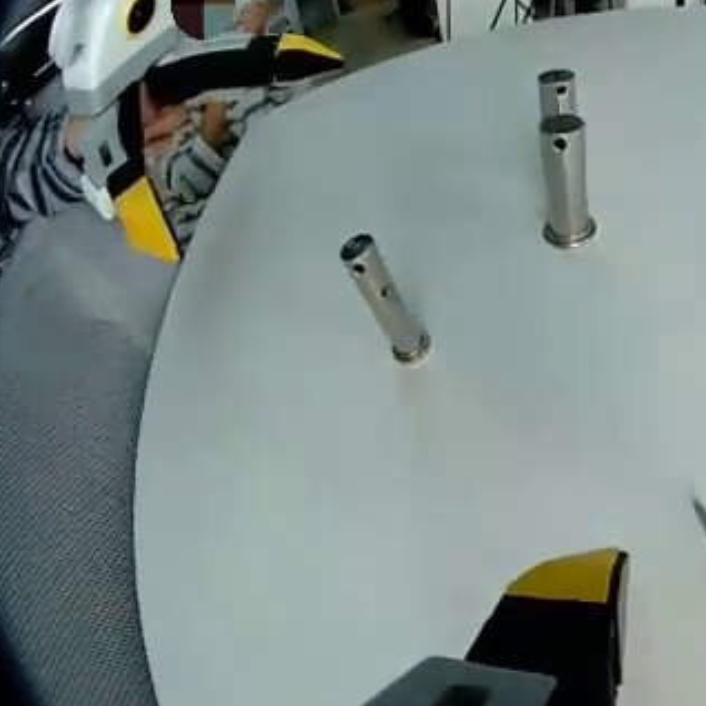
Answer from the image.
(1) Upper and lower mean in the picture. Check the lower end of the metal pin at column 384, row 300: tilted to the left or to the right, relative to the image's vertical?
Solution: Right
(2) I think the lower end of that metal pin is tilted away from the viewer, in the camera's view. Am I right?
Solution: Yes
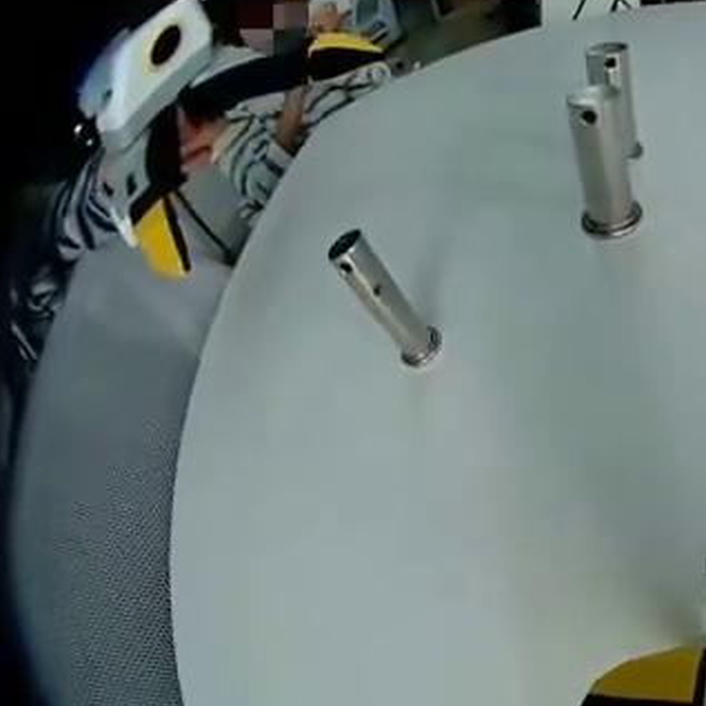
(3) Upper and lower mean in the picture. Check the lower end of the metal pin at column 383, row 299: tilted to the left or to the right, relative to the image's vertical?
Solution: Right
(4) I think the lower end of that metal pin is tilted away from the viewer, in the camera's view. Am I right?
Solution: Yes
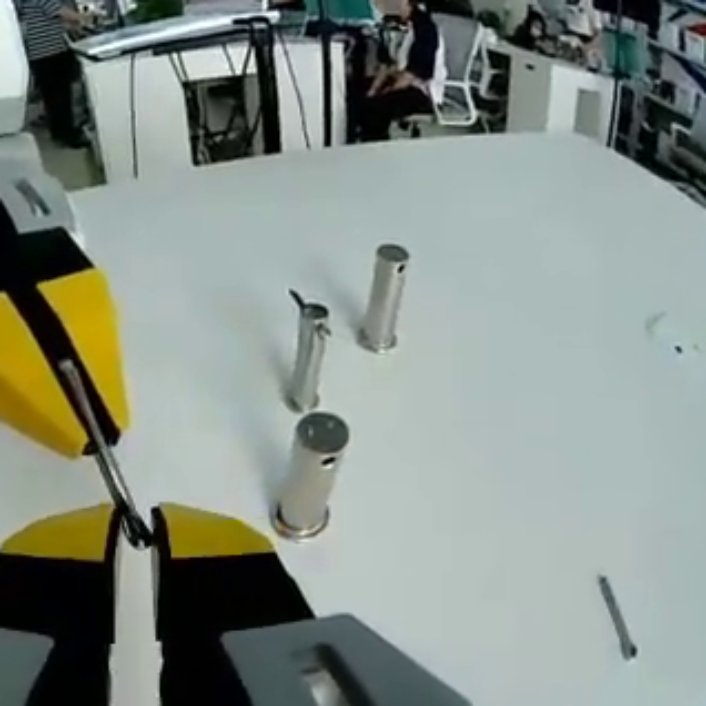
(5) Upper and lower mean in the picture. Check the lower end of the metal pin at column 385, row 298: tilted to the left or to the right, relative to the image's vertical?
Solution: Left
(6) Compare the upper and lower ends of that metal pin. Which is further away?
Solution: Lower
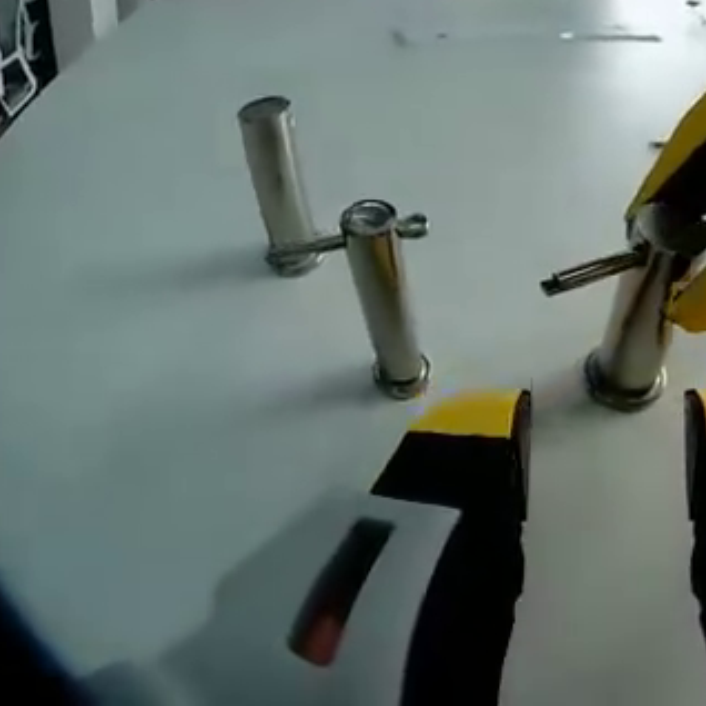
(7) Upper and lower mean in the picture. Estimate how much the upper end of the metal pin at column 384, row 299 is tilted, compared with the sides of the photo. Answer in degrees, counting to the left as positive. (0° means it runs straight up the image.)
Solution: 13
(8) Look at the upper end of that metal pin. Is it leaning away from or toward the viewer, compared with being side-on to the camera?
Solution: Toward
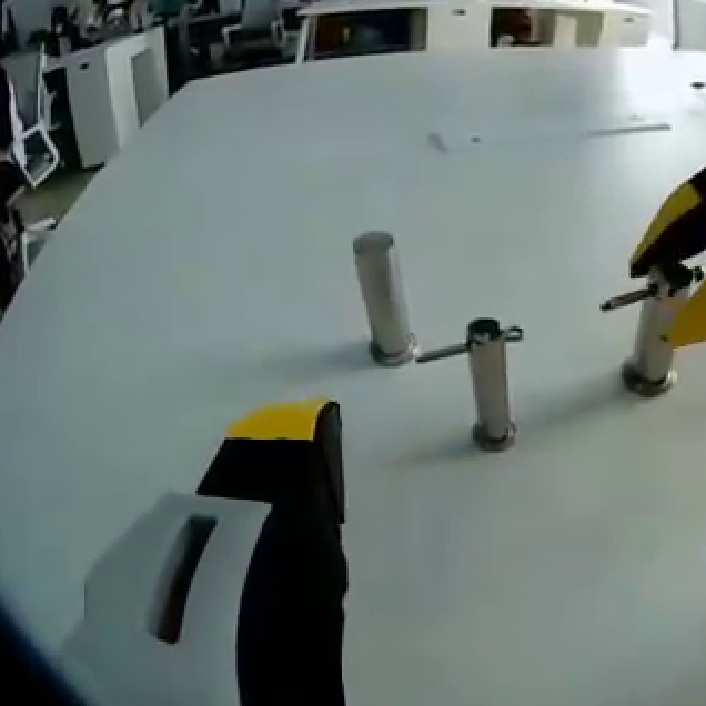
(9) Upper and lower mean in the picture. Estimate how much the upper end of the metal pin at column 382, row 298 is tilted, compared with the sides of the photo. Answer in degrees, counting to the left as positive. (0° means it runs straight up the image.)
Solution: 11
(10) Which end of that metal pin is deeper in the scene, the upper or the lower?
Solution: Lower
